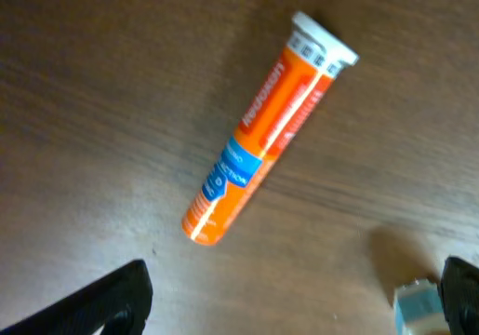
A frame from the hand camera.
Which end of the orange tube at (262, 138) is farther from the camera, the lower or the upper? lower
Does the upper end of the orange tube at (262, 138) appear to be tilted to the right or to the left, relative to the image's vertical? right
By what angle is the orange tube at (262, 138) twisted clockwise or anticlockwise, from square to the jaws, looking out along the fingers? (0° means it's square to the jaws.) clockwise by 34°
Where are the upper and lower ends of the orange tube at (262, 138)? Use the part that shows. (332, 34) and (193, 240)
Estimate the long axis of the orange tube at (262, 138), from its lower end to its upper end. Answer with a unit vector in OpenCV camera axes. [0.47, -0.72, -0.50]
